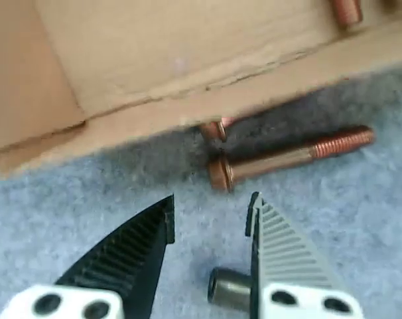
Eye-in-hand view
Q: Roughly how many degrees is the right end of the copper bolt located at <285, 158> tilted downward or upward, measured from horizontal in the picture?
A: 15 deg up
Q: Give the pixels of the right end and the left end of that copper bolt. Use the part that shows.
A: <374, 134> and <210, 179>
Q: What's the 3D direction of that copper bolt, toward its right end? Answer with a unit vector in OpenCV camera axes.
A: (0.96, -0.26, 0.05)
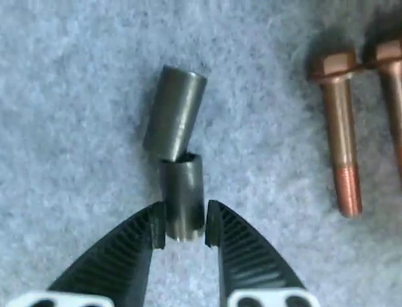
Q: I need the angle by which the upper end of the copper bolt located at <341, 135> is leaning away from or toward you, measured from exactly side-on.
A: 20 deg toward
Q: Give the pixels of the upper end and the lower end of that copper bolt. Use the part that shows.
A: <331, 54> and <351, 217>
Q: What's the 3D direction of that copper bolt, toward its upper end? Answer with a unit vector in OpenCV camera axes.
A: (-0.25, -0.92, -0.30)
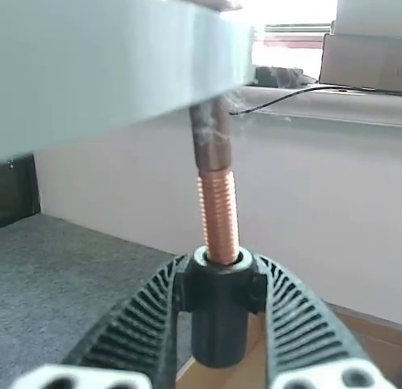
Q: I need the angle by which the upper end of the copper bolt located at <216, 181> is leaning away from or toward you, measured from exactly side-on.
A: 23 deg toward
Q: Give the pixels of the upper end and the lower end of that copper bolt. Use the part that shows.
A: <207, 98> and <224, 264>
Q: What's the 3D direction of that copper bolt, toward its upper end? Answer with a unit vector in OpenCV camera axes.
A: (-0.11, -0.91, -0.40)
